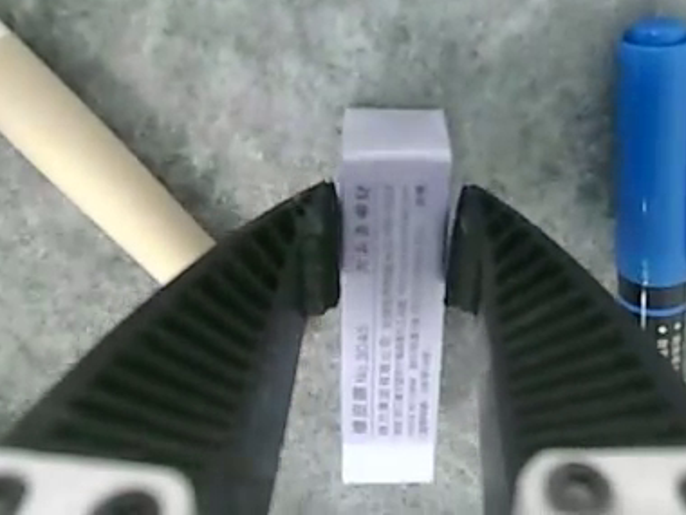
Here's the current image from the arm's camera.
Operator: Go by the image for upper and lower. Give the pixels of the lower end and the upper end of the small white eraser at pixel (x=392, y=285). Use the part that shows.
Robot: (x=386, y=484) and (x=397, y=107)
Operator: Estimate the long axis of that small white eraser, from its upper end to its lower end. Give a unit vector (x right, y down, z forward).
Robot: (0.01, 0.83, 0.56)
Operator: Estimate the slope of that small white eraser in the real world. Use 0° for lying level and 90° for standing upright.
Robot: 5 deg.
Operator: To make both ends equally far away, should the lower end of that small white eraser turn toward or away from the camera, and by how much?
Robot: Turn it toward the camera by 37 deg.
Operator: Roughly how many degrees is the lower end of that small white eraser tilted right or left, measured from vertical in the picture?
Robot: Left by 2 deg.
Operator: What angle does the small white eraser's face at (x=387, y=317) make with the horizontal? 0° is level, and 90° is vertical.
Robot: 6 deg.
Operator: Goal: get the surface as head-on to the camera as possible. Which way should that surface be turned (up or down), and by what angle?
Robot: Turn it up by 38 deg.
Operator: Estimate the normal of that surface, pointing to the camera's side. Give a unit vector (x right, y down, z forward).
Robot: (-0.02, 0.56, -0.83)
